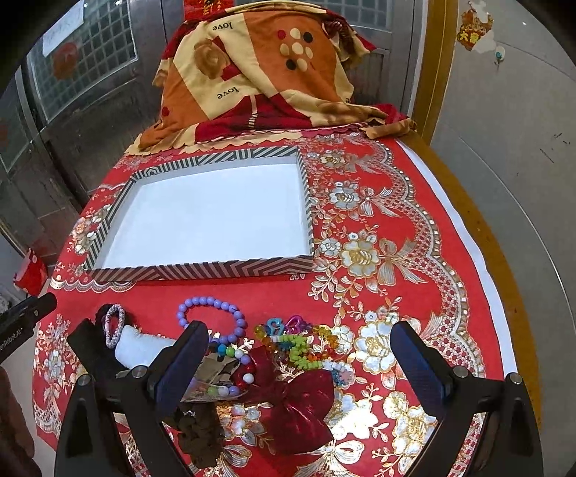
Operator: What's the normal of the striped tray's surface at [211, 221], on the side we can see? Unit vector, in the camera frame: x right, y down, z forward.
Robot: x=-0.04, y=-0.62, z=-0.78
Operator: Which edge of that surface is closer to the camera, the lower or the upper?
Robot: Lower.
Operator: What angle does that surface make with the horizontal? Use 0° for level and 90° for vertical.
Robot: 1 deg.
